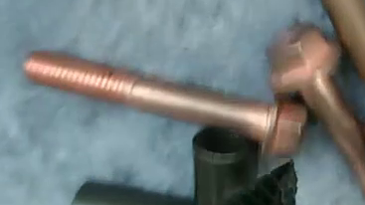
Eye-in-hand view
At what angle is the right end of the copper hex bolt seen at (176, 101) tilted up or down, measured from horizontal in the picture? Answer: down by 14°
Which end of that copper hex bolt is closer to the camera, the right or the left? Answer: right
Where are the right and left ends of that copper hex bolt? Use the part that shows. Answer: (302, 134) and (24, 62)
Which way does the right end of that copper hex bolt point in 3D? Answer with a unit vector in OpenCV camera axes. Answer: (0.92, 0.25, -0.29)
